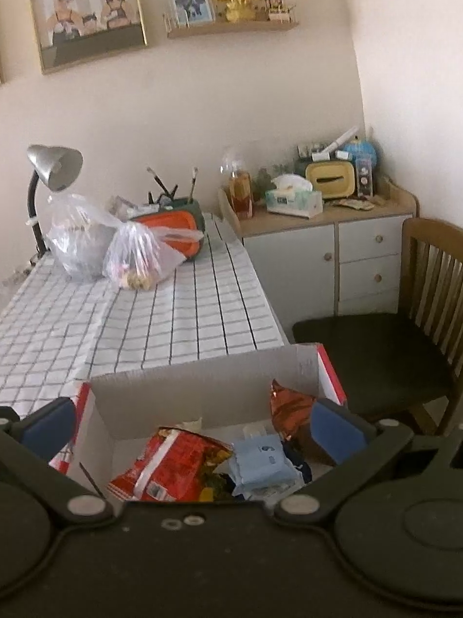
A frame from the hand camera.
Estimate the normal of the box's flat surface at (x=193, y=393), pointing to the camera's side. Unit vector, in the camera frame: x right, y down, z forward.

(0.10, 0.43, -0.90)

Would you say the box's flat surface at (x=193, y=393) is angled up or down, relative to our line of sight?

Down.

